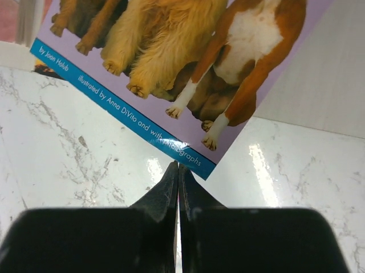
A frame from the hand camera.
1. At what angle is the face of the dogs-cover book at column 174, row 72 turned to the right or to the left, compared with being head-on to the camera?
15° left.
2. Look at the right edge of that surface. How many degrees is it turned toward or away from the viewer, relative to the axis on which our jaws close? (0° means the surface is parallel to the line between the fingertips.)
13° toward.
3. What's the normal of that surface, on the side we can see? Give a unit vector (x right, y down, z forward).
x=-0.22, y=0.02, z=-0.98
